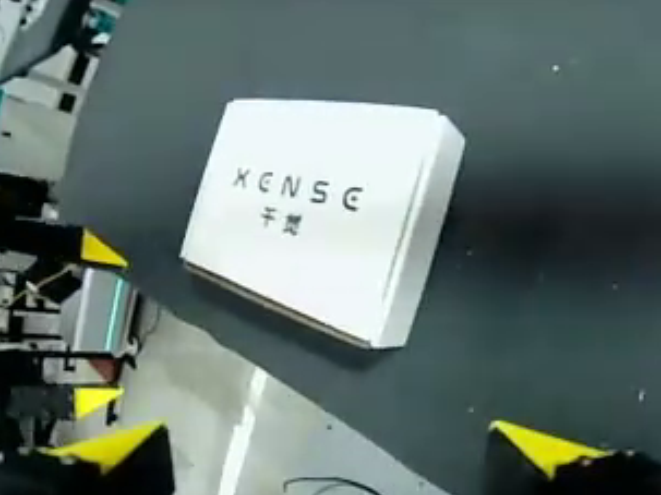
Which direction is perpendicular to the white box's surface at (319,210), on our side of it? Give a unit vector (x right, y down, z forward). (-0.58, -0.16, -0.80)
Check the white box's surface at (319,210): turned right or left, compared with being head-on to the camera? Left
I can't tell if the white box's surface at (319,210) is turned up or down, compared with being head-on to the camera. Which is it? Up
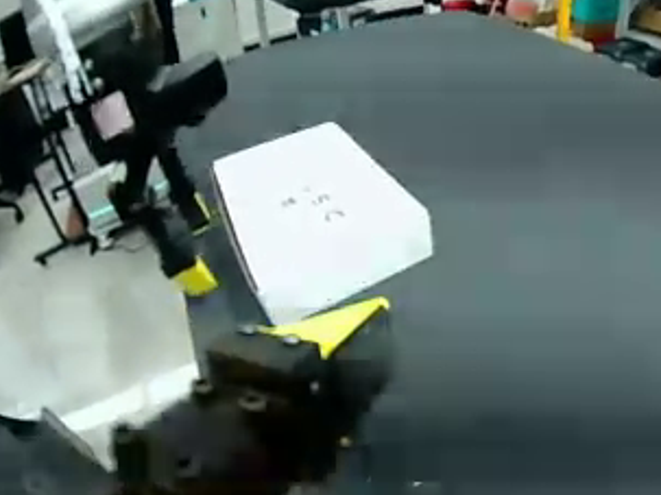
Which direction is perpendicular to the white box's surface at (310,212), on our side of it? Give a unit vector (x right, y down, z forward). (-0.21, -0.74, -0.64)
